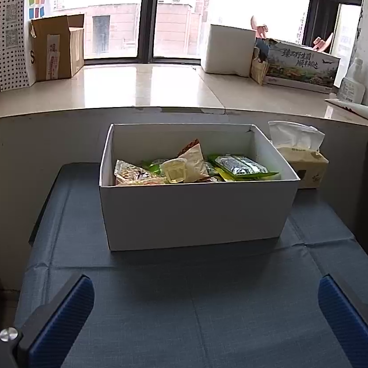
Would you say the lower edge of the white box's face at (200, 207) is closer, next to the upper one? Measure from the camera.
no

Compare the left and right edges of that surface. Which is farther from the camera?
right

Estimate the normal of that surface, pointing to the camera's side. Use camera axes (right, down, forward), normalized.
x=0.15, y=0.56, z=-0.81

